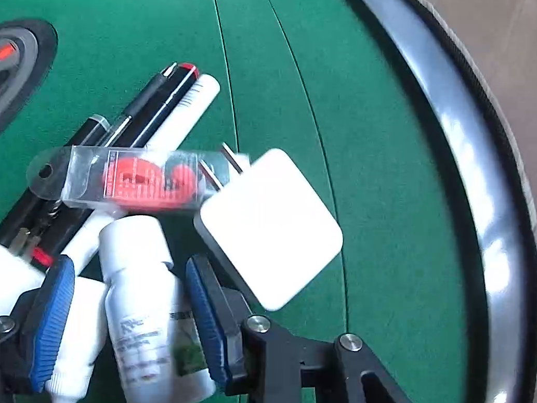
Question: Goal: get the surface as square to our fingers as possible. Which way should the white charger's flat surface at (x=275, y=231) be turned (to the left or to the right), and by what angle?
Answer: turn it right by 11 degrees

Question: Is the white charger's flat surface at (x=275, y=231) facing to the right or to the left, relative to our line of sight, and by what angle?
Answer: right by 16 degrees

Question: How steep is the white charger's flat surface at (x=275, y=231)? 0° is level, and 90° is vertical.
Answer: 13 degrees

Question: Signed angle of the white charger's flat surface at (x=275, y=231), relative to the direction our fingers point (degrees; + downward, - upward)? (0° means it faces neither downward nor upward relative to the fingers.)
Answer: -34

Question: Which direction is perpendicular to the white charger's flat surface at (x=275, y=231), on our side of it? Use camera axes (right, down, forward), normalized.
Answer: (0.25, -0.26, -0.93)

